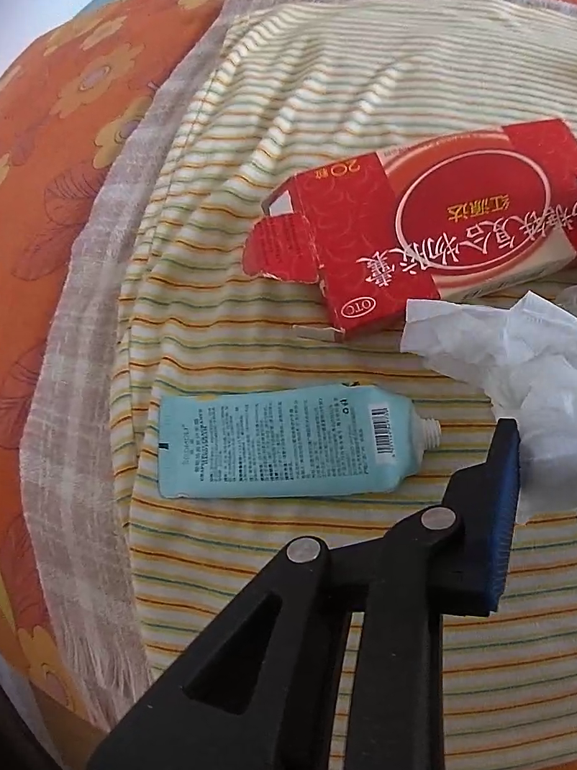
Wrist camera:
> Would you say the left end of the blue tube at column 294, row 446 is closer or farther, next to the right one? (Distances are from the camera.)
farther
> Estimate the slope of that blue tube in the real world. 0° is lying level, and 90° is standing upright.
6°
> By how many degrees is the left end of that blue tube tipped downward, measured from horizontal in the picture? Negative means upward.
4
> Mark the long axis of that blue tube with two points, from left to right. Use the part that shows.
column 152, row 450 and column 438, row 432
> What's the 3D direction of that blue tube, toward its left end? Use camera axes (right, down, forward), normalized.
x=-0.94, y=0.09, z=0.32
